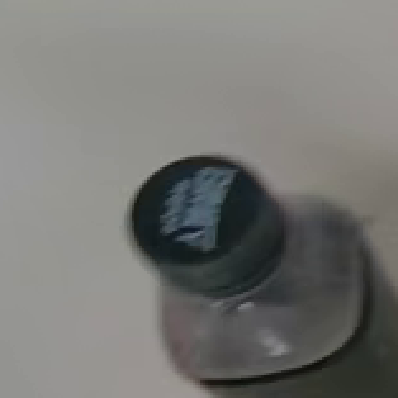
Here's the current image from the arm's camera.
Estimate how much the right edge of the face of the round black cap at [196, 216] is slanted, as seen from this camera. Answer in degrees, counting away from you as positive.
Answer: -25
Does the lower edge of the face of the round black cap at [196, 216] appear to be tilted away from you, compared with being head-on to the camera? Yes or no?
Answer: no
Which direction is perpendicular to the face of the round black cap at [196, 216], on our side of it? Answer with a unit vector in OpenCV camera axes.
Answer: [-0.36, -0.51, -0.78]
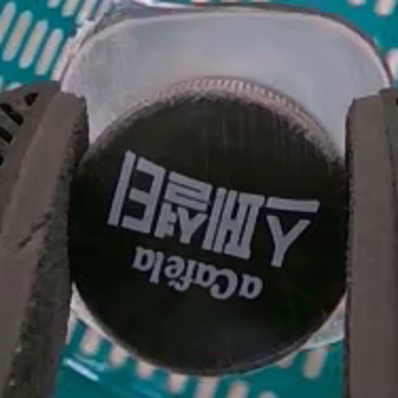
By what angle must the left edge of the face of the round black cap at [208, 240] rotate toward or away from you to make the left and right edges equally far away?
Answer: turn it 4 deg toward me
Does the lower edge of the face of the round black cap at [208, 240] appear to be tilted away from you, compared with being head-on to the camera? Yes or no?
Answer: yes
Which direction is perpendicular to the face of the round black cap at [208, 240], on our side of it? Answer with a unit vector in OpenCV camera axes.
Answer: [-0.07, 0.26, -0.96]
